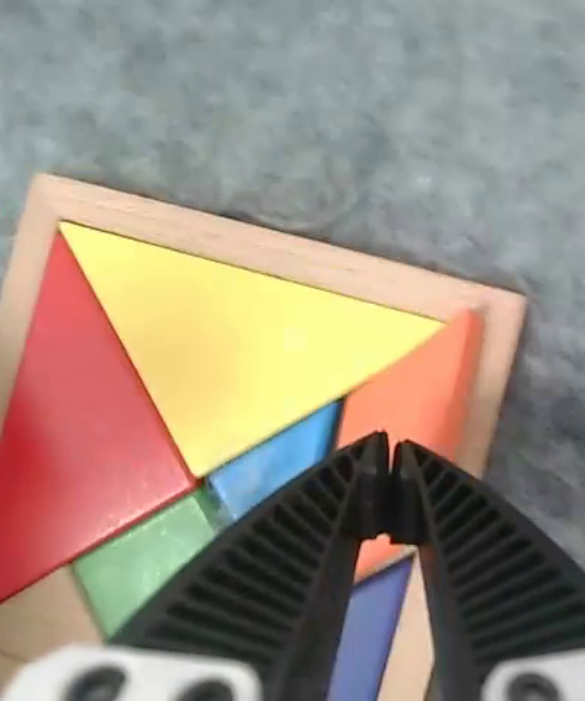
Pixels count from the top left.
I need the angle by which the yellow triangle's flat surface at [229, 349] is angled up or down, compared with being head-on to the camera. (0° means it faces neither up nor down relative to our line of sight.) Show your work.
Normal (right, down, forward): x=-0.29, y=-0.06, z=-0.95
Result: up by 4 degrees
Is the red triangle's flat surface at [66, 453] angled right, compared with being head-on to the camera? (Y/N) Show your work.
Normal (right, down, forward): x=-0.33, y=-0.06, z=-0.94
Result: N
